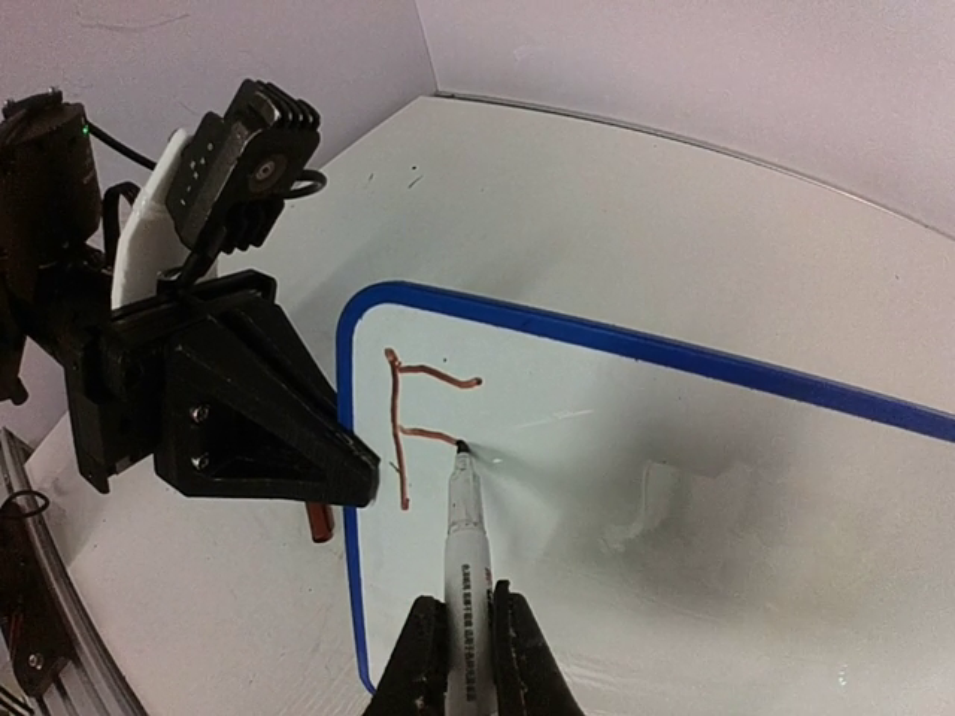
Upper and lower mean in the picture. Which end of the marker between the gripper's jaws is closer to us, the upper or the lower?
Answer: the lower end
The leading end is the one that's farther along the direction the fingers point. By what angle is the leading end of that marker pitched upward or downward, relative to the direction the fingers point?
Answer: 3 deg downward
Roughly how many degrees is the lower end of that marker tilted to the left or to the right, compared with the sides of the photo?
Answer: 1 deg to the right
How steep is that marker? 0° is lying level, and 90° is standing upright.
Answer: 28 deg
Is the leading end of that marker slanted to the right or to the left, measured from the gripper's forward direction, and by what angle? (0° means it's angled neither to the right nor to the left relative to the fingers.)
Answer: 1 deg to the left
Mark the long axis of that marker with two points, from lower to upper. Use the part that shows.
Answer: (471, 715) and (464, 440)
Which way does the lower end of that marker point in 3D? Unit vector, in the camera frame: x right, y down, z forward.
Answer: (0.04, 0.40, -0.92)
